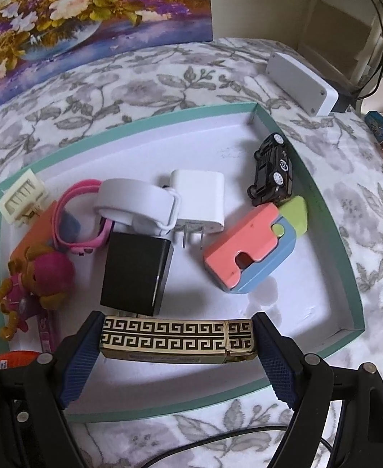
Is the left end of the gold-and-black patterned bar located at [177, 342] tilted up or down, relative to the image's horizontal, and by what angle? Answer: up by 1 degree
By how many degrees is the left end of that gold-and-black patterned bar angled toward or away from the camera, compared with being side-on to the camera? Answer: toward the camera by 1 degree
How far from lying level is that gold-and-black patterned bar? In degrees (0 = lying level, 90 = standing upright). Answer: 4 degrees
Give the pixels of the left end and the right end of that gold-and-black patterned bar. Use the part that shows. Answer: [100, 337] and [255, 339]
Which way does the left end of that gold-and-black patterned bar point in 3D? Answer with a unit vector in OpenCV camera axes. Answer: (-1.00, -0.02, -0.07)
